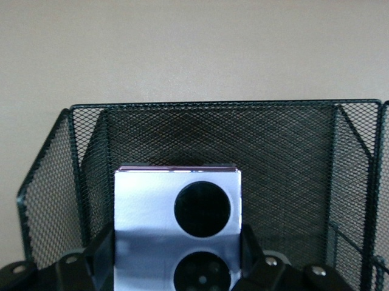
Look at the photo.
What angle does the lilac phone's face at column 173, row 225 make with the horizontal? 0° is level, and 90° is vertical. 11°
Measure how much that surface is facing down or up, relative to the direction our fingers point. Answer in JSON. {"direction": "up", "degrees": 10}
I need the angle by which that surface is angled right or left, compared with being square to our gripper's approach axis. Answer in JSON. {"direction": "left", "degrees": 3}
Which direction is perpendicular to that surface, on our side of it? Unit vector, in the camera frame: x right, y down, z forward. x=-0.05, y=-0.06, z=-1.00
